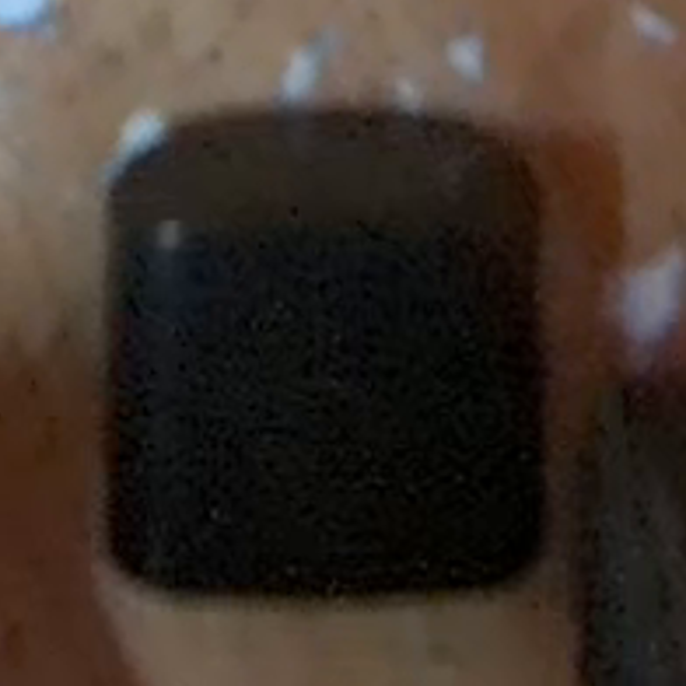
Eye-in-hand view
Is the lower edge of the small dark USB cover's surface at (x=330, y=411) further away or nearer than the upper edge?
Further away.
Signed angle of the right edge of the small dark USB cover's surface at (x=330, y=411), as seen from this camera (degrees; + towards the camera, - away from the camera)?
-1
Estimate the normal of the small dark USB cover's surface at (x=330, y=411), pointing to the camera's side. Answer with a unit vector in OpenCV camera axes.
(0.01, 0.52, -0.86)
